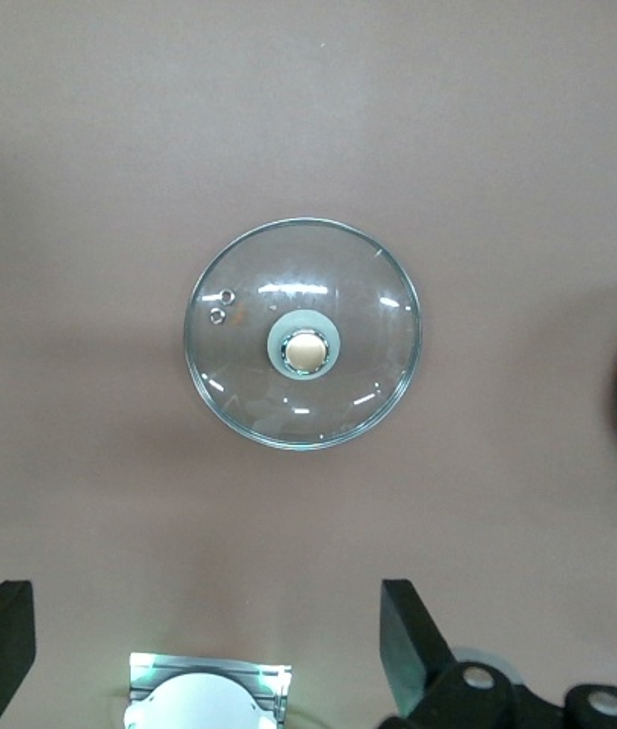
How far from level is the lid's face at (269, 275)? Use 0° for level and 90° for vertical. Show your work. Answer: Normal (right, down, forward): (0.10, 0.26, -0.96)
Up: (0.10, 0.26, -0.96)
Result: 0 degrees
